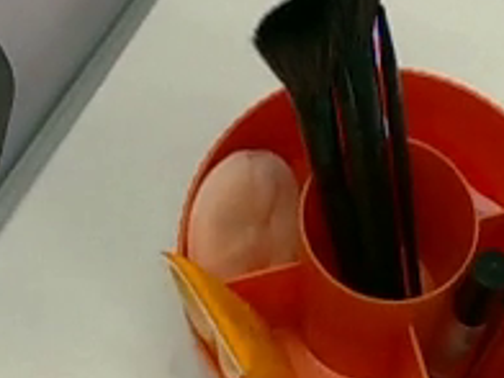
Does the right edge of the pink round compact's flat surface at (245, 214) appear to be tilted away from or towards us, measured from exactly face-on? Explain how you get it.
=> Normal (right, down, forward): (0.34, -0.11, -0.93)
Result: away
